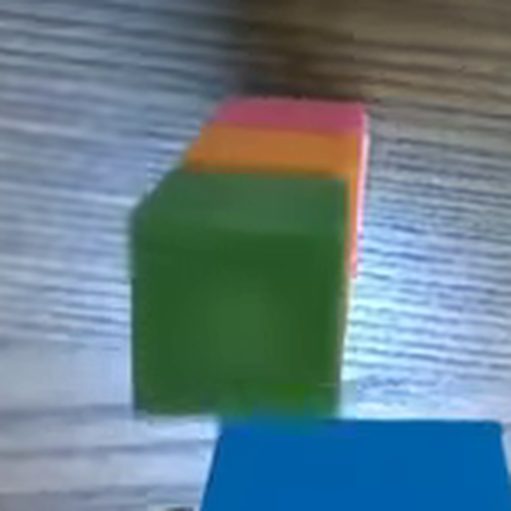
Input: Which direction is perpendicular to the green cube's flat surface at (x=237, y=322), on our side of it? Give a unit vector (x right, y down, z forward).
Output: x=-0.14, y=0.26, z=-0.96
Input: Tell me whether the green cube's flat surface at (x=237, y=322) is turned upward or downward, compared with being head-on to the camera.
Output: Down
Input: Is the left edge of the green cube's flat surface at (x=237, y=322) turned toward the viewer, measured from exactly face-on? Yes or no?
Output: No
